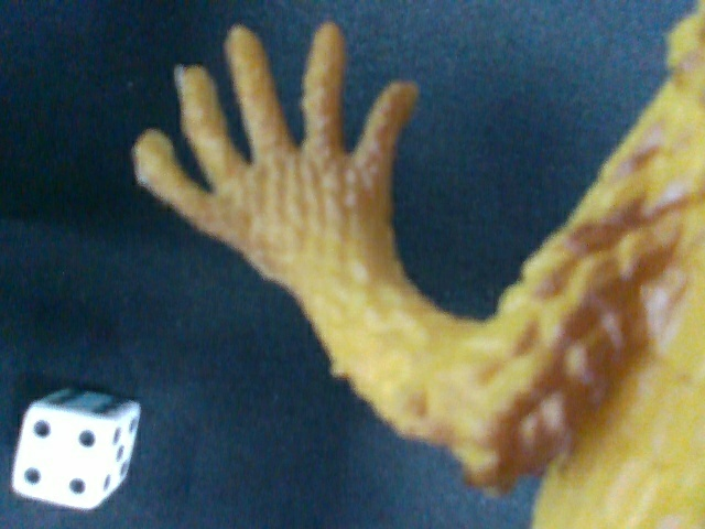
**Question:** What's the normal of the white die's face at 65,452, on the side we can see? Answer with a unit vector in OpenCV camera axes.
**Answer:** (-0.02, 0.00, -1.00)

